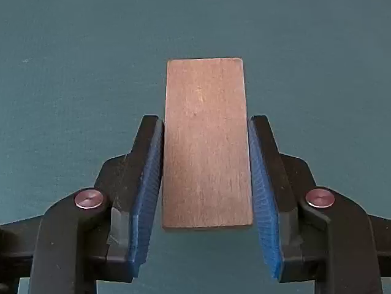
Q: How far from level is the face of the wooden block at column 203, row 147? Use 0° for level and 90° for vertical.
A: 15 degrees
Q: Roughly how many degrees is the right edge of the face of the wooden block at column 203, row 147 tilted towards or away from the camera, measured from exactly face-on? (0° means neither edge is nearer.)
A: away by 1 degree
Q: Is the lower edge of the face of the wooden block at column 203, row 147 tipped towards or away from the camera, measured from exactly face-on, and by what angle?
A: towards by 19 degrees
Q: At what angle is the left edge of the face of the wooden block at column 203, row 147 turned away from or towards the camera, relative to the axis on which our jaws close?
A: towards by 1 degree
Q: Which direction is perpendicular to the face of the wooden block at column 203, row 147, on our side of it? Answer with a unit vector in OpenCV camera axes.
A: (0.00, -0.32, -0.95)
